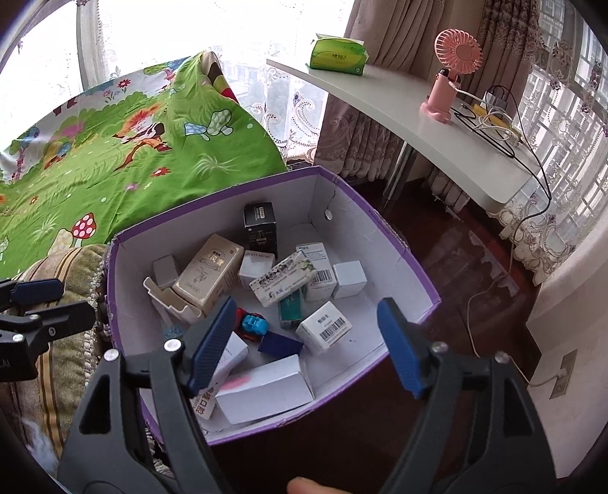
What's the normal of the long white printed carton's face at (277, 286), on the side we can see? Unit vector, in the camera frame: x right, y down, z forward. [0.00, 0.11, -0.99]
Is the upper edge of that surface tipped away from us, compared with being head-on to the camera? No.
